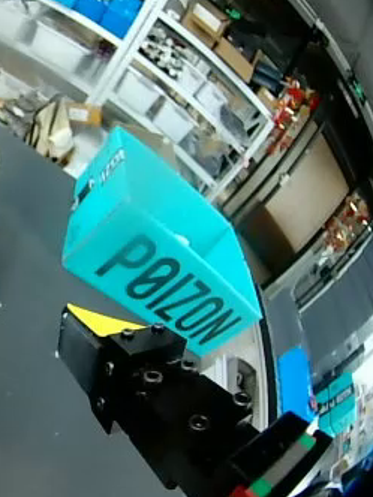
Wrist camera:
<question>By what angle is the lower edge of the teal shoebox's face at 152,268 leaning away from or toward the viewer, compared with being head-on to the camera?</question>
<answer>Away by 42°.</answer>
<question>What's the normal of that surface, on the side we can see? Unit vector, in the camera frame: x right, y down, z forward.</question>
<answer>x=0.17, y=0.62, z=-0.76</answer>
